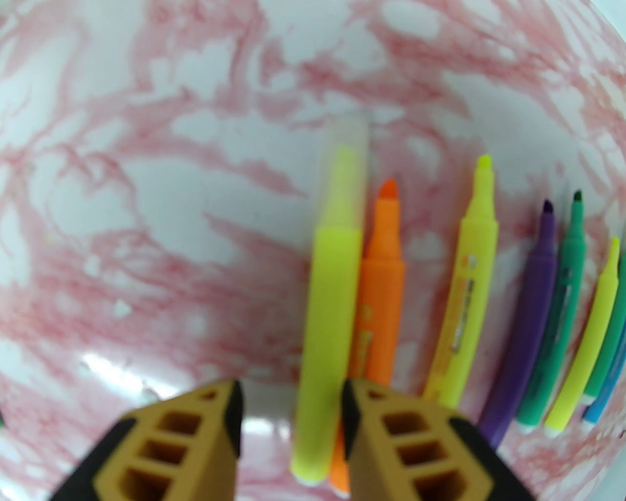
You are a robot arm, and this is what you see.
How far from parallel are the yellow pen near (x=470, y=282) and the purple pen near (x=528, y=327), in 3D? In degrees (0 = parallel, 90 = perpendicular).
2 degrees
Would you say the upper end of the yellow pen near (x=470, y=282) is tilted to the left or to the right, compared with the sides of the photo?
Right
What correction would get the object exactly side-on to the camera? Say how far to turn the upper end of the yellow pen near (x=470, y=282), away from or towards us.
Turn it towards us by 1 degree
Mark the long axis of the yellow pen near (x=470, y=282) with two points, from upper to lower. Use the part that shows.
(x=485, y=155) and (x=436, y=404)
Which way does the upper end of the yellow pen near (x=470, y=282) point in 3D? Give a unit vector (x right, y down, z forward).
(0.21, -0.98, 0.02)
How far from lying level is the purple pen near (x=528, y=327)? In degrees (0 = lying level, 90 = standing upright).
2 degrees
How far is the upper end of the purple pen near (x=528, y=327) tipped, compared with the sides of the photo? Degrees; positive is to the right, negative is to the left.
14
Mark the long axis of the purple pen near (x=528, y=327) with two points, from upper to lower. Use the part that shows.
(x=547, y=200) and (x=484, y=446)
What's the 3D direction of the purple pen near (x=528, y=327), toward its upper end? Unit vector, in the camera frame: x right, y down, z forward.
(0.23, -0.97, 0.04)
